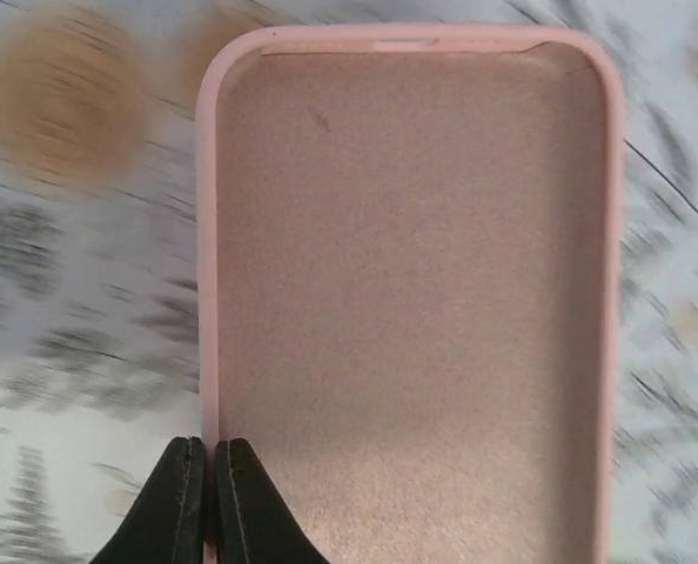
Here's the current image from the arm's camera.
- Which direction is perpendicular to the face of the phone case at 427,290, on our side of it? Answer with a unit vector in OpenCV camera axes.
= [0.32, 0.10, -0.94]
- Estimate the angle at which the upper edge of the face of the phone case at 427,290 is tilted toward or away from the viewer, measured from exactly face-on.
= toward by 7°
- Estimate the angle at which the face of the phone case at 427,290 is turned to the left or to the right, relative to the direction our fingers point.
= right by 4°
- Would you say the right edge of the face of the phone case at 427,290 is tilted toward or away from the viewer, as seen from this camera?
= away
